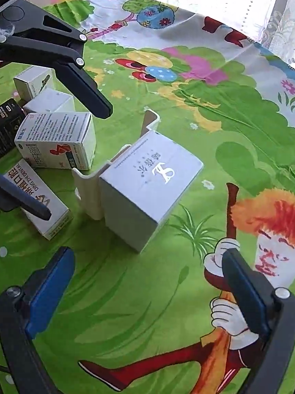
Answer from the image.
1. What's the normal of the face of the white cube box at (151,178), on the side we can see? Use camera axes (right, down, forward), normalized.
(0.11, -0.41, -0.91)
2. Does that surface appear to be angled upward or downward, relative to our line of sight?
Up.
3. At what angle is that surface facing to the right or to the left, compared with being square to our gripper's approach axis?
8° right.
